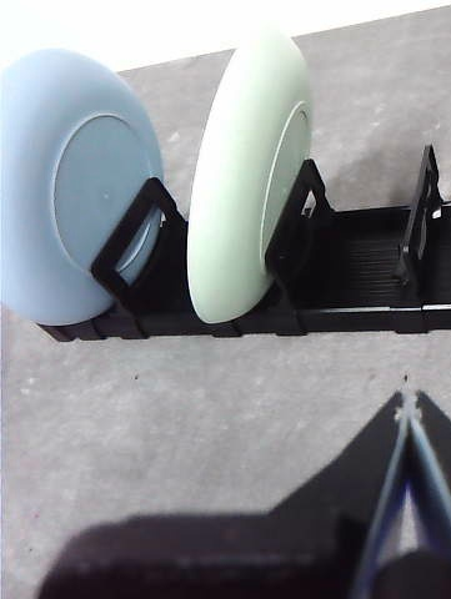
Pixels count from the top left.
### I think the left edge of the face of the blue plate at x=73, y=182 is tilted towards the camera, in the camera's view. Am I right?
yes

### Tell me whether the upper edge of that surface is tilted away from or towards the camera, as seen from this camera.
towards

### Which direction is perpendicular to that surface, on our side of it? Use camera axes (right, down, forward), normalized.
(0.91, 0.17, -0.37)

